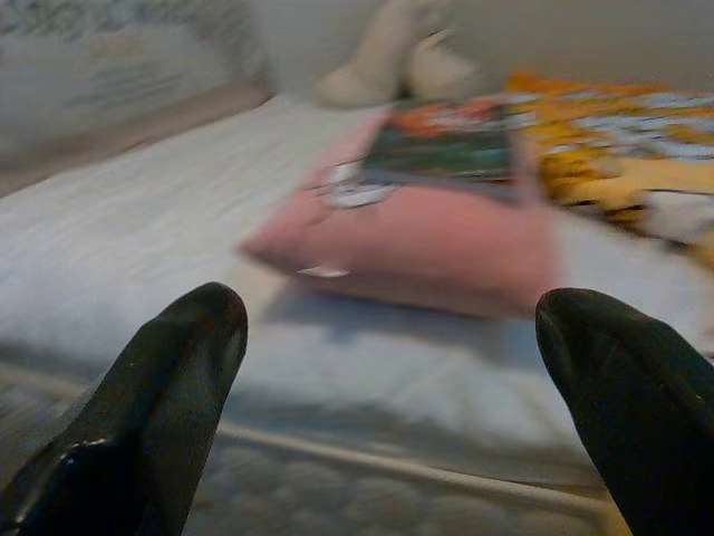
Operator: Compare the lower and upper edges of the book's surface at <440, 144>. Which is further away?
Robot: Upper.
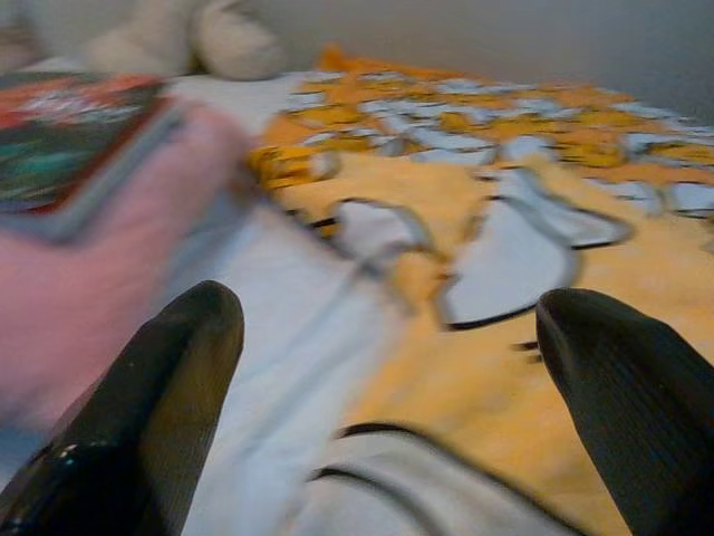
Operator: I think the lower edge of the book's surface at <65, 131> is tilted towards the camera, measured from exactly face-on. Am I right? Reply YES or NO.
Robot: YES
